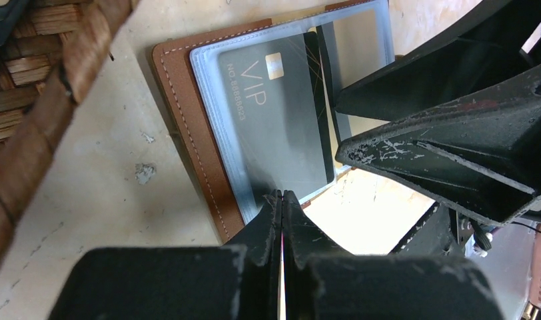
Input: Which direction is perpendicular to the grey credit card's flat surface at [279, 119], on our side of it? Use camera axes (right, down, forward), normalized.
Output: [0.56, 0.19, -0.81]
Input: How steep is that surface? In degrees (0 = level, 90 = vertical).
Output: 2°
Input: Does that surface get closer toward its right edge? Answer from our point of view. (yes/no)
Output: no
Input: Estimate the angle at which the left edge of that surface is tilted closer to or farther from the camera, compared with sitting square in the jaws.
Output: 37° closer
